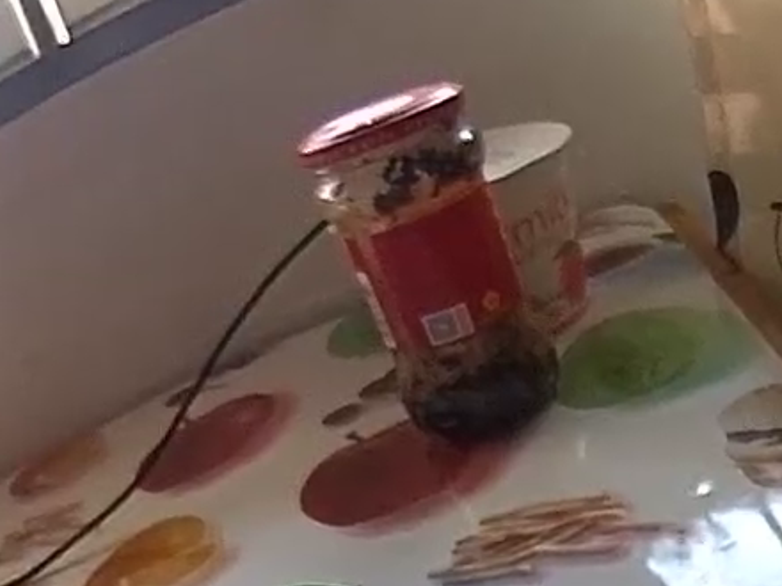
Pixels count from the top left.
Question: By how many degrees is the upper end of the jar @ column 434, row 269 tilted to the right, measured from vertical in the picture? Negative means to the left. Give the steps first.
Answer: Ends: upper column 373, row 101; lower column 496, row 437
Result: -20

